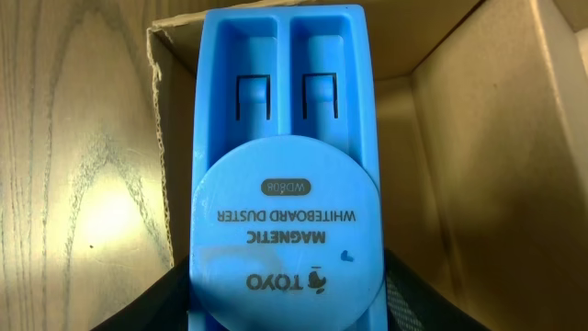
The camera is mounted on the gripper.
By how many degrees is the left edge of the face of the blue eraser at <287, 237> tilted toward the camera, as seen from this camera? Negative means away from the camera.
-1
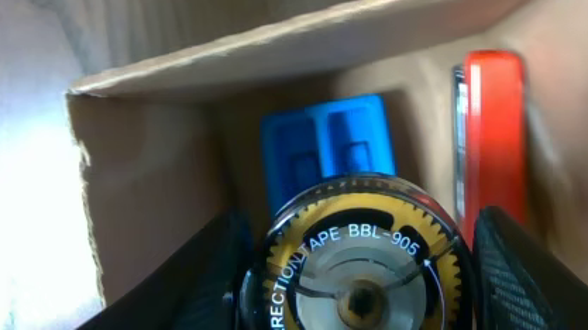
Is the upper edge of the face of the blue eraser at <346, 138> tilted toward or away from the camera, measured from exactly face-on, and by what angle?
toward by 4°
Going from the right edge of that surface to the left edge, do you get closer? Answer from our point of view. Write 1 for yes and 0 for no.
0
